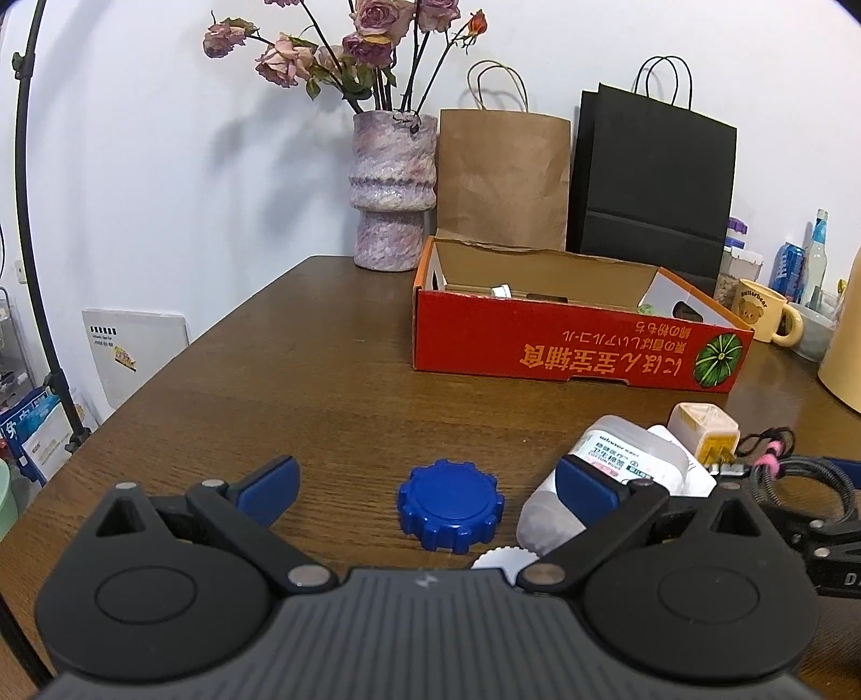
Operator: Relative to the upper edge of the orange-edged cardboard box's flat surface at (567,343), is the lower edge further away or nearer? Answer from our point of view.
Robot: Further away.
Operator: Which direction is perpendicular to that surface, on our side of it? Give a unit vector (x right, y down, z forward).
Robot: x=-0.05, y=0.49, z=-0.87
